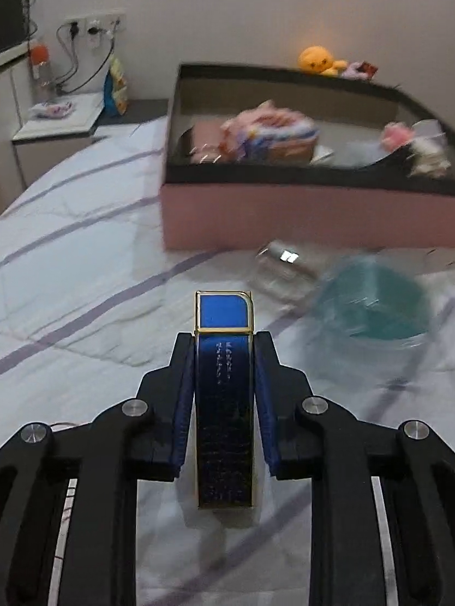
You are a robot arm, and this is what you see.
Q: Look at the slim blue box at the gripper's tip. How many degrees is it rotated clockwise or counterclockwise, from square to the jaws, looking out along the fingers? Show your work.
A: Ends: upper 221,290; lower 229,508
Axis, lower to upper (right, down, forward): [-0.04, -0.96, 0.28]
Fingers: [-0.03, -0.39, 0.92]
Result: 2° counterclockwise
